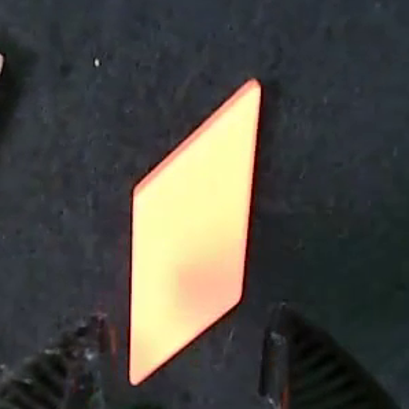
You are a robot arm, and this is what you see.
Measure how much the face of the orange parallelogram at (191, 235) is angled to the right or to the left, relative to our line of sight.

Right by 2°.

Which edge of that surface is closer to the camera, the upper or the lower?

Upper.

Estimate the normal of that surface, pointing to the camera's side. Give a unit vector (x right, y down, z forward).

[0.05, 0.32, -0.95]

